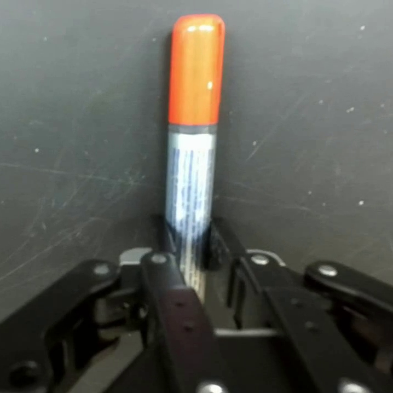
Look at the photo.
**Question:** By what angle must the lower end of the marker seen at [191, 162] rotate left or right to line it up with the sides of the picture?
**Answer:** turn it 2 deg right

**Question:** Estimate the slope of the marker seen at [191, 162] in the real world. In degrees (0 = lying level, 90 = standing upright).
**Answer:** 0 deg

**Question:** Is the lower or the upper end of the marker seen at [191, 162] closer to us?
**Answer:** the upper end

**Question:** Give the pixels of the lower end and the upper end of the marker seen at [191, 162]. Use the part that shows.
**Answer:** [186, 299] and [195, 15]

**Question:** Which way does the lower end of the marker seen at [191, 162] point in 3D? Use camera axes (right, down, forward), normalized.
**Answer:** x=-0.03, y=0.95, z=0.32

